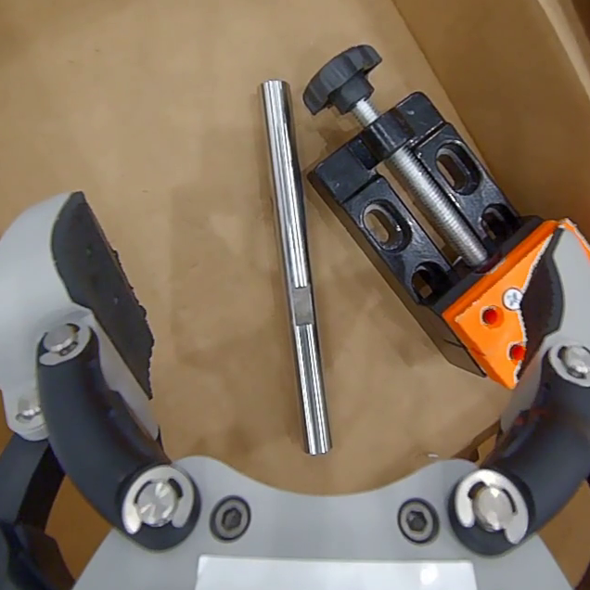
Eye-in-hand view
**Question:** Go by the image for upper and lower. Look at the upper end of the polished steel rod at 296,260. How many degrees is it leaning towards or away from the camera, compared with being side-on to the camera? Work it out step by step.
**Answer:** Ends: upper 273,79; lower 320,455
Axis, lower to upper (right, down, forward): [-0.13, -0.98, -0.12]
Result: 3° towards

